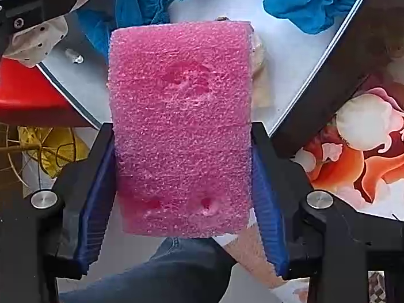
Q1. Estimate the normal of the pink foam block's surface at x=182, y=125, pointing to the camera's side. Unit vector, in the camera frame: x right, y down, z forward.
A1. (-0.07, 0.24, -0.97)

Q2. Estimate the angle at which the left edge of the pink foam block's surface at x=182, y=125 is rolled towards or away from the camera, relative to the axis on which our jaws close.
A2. 7 degrees away.

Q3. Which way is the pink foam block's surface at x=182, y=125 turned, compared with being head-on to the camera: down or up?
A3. Down.

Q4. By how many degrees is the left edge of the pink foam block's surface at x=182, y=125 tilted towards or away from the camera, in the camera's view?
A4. 7 degrees away.

